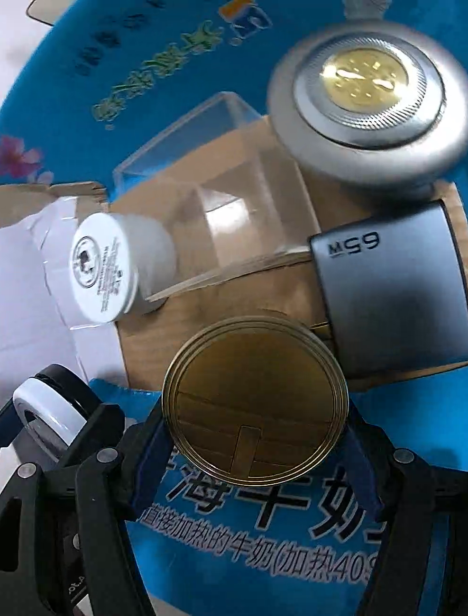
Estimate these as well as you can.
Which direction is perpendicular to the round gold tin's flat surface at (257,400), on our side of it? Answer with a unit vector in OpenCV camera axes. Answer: x=-0.17, y=0.00, z=-0.99
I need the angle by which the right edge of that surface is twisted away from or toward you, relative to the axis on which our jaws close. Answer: toward by 6°
